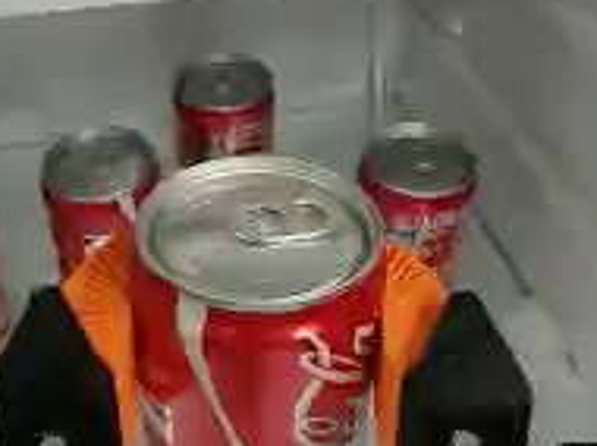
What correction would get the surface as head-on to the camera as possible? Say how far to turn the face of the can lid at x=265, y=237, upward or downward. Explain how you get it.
Normal (right, down, forward): x=0.07, y=-0.73, z=-0.68
Result: Turn it downward by 46 deg.
